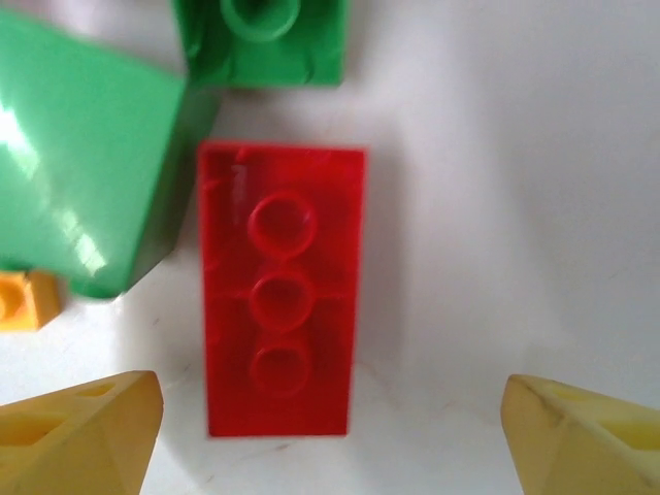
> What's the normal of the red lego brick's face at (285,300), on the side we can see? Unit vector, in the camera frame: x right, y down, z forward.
[0.08, 0.21, -0.97]
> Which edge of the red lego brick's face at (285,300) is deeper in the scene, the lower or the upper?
lower
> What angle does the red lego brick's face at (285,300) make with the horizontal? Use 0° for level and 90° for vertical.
2 degrees
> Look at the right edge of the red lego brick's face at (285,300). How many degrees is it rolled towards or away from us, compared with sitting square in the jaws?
away by 5 degrees
